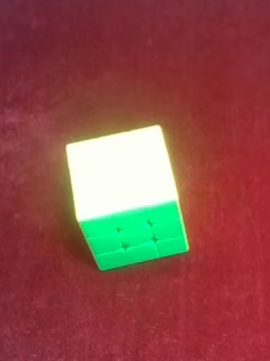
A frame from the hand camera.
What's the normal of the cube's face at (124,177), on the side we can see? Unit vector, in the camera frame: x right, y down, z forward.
[-0.16, -0.62, -0.77]
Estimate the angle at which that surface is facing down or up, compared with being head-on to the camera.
up by 39°
